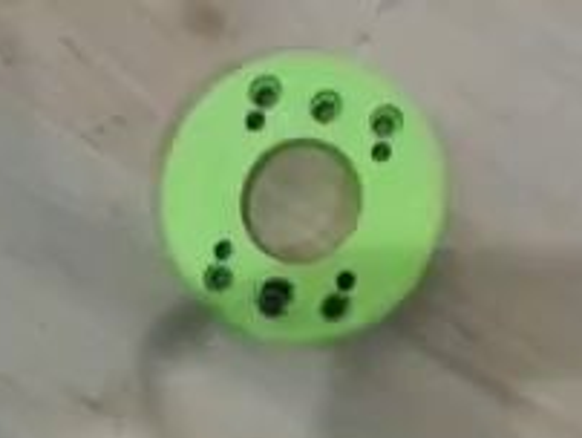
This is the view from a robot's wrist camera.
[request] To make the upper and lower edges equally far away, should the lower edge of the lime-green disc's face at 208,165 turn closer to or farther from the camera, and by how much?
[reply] turn it farther from the camera by 4 degrees
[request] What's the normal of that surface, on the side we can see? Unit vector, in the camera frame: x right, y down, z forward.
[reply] (0.02, -0.02, -1.00)
